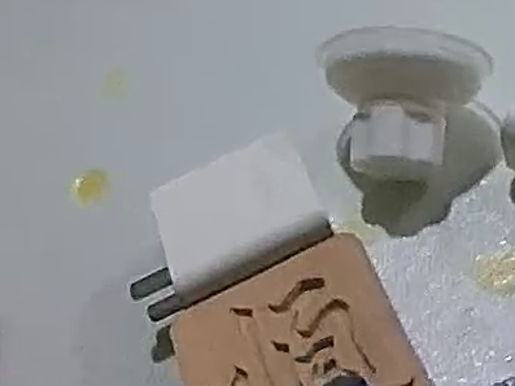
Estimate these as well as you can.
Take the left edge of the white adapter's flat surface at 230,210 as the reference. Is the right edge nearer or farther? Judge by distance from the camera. nearer
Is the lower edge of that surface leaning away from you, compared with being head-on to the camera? no
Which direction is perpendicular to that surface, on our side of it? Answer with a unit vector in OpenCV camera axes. [-0.34, -0.60, -0.73]
